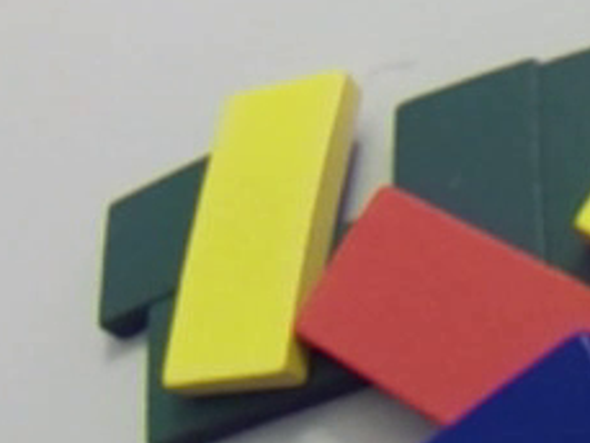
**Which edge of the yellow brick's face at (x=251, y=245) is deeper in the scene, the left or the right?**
The left edge.

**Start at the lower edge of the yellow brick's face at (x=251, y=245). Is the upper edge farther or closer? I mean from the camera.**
Farther.

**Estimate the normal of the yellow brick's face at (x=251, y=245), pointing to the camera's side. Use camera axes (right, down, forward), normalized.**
[-0.55, -0.40, -0.74]

